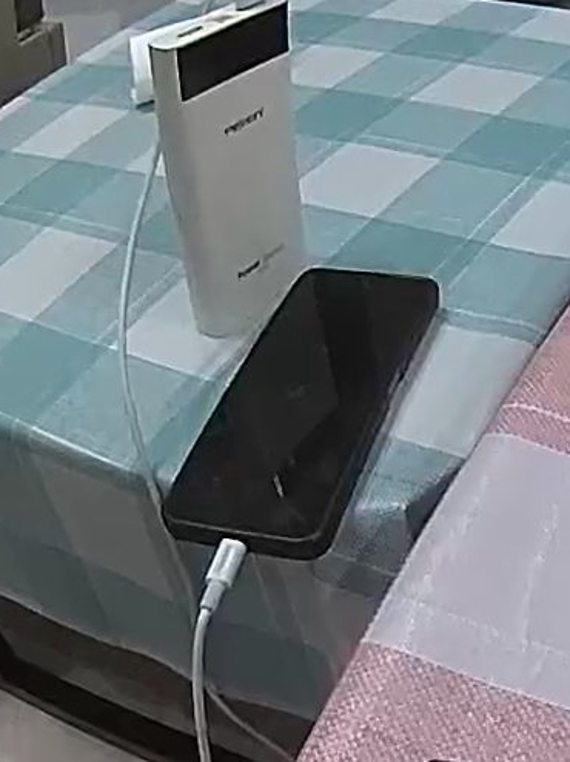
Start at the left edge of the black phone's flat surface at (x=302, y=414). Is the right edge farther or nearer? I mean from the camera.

Nearer

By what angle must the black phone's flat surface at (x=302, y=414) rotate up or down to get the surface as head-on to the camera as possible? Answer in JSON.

{"turn": "down", "degrees": 48}

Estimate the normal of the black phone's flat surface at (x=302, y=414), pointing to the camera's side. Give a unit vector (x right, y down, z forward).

[-0.19, -0.76, -0.63]

